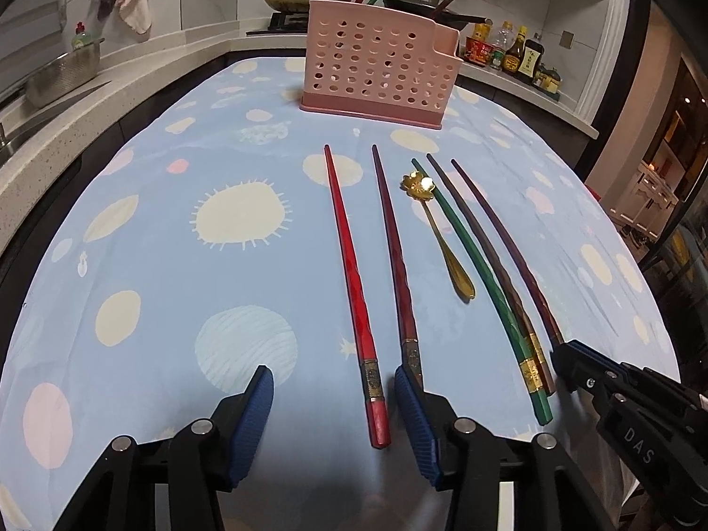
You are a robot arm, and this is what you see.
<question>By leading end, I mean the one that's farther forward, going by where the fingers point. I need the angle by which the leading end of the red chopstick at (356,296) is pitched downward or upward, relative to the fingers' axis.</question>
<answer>up by 41°</answer>
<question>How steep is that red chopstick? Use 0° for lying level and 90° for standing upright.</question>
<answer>1°</answer>
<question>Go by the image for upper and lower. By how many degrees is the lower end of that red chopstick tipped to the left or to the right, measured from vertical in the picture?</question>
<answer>right by 10°</answer>
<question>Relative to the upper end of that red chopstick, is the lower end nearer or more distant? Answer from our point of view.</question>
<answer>nearer</answer>
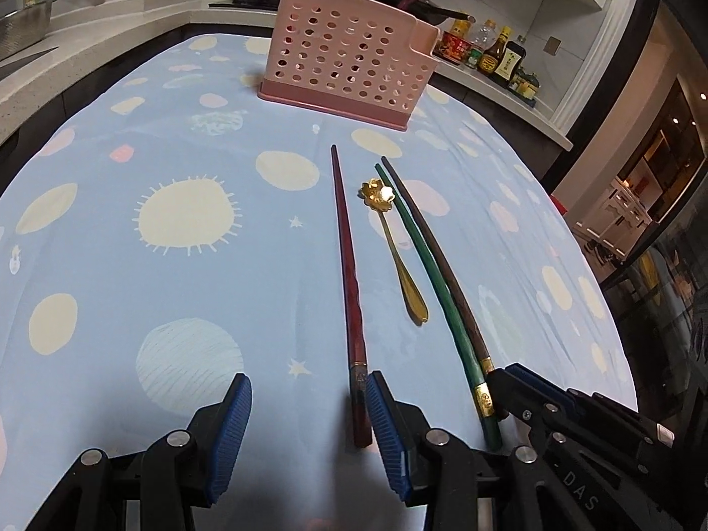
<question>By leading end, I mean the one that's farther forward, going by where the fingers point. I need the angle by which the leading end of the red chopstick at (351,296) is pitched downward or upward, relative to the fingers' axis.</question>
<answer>up by 42°</answer>
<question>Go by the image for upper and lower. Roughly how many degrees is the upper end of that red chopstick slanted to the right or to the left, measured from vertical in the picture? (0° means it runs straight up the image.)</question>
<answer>left by 5°</answer>
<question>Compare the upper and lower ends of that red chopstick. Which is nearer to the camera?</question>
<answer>lower</answer>
